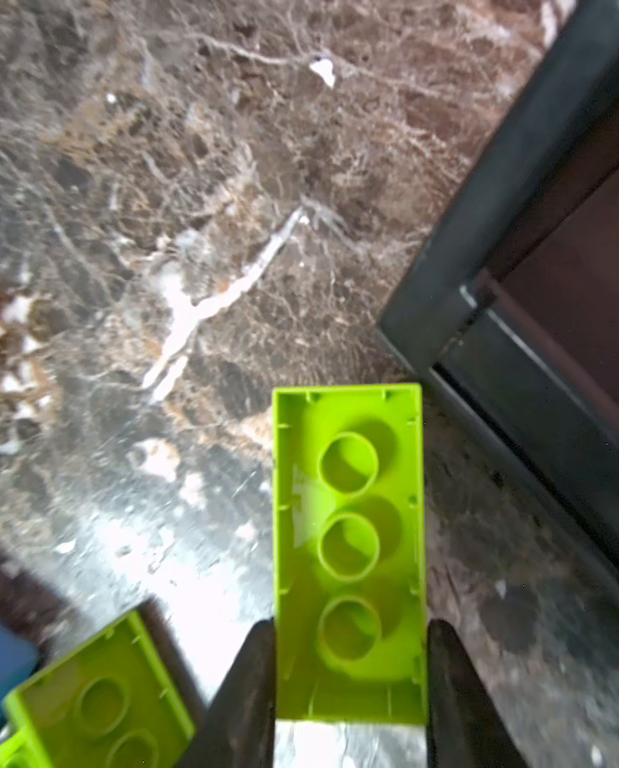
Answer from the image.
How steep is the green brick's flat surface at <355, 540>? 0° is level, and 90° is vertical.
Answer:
3°
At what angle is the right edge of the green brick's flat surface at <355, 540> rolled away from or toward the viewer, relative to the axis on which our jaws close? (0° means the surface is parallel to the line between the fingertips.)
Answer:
8° toward the viewer
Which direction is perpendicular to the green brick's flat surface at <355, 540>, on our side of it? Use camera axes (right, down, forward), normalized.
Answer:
(-0.22, -0.12, -0.97)
